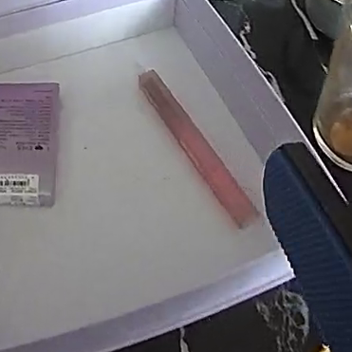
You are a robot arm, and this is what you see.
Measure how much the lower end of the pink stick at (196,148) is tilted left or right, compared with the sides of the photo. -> right by 36 degrees
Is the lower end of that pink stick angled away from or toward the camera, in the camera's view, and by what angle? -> toward the camera by 25 degrees
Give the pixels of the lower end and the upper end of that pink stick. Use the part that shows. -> (251,223) and (141,73)
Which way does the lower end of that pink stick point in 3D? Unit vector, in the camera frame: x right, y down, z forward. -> [0.51, 0.76, -0.40]
